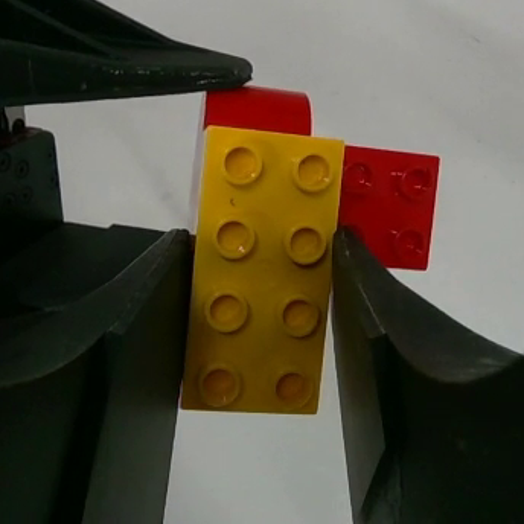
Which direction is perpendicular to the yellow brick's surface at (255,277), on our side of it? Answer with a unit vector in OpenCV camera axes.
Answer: x=0.07, y=0.14, z=-0.99
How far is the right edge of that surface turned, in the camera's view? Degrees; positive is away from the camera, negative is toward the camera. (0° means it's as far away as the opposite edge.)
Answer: 4
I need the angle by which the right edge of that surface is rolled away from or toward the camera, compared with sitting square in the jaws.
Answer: Away by 7°.
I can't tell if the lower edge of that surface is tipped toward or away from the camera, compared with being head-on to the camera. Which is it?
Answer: Away.
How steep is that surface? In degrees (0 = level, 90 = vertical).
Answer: 36°.
